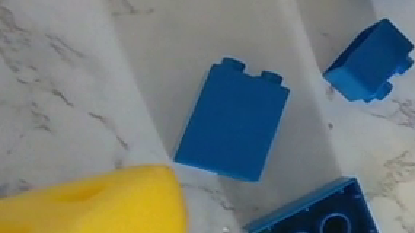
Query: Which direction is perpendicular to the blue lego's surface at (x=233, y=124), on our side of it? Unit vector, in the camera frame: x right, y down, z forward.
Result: (0.09, -0.05, -0.99)
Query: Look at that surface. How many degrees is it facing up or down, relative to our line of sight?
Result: 2° up
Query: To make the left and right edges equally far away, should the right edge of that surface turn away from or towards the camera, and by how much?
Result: Turn it 7° towards the camera
